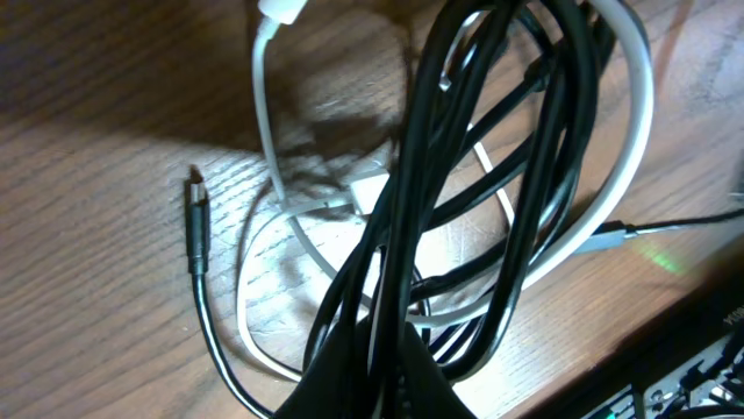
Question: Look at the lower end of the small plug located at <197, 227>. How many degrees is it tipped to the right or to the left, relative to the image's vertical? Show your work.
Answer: Ends: lower <198, 274>; upper <197, 180>
Result: 0°

